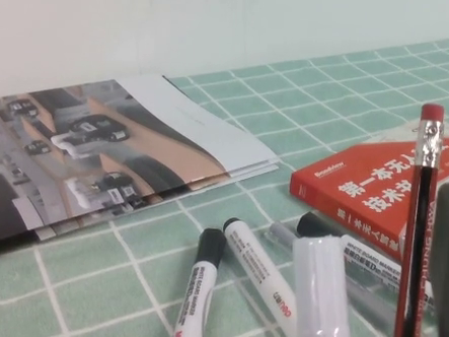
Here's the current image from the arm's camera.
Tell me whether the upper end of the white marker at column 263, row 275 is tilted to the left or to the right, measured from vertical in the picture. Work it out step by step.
Ends: upper column 228, row 219; lower column 299, row 333
Result: to the left
